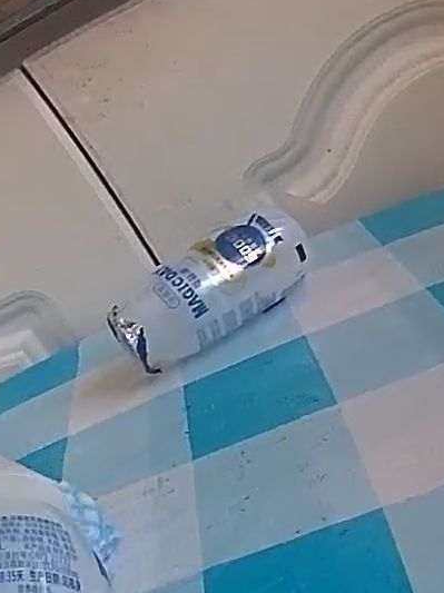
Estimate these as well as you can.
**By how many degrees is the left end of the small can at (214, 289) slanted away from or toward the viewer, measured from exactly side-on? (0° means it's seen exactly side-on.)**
18 degrees toward.

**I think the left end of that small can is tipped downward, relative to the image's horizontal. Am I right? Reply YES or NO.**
YES

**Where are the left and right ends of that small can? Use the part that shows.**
(127, 351) and (301, 229)

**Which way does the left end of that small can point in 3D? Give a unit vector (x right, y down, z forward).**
[-0.77, 0.56, -0.30]

